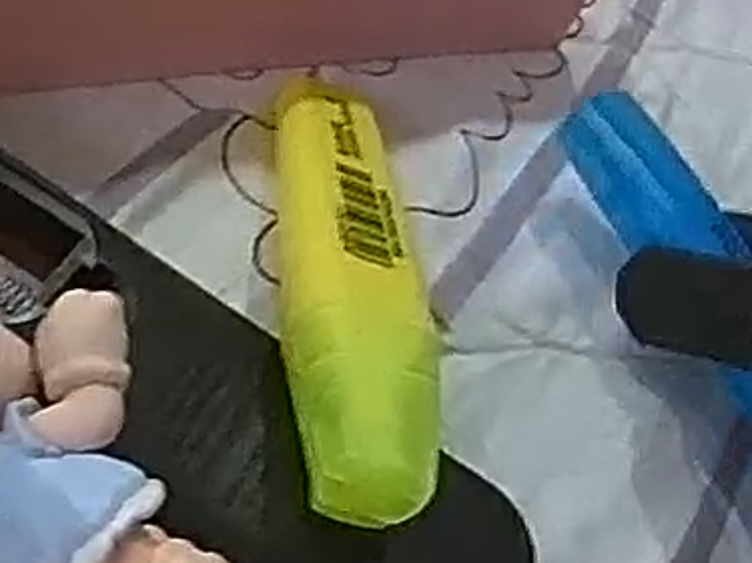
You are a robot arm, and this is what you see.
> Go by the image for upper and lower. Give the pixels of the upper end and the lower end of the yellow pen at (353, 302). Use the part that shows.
(317, 77) and (375, 528)
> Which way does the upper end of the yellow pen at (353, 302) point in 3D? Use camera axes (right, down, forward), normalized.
[-0.11, -0.66, 0.74]
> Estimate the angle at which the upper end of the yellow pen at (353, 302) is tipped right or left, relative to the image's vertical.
left by 7°
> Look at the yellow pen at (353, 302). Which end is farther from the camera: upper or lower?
upper
